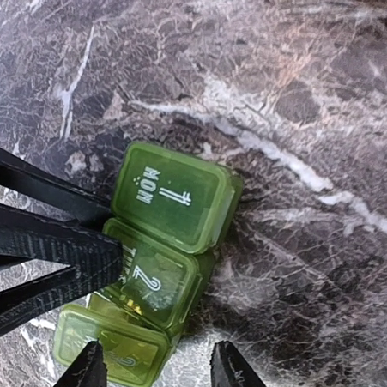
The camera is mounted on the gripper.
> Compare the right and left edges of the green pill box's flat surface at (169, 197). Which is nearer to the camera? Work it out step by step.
Normal (right, down, forward): x=-0.37, y=-0.09, z=-0.92
Result: right
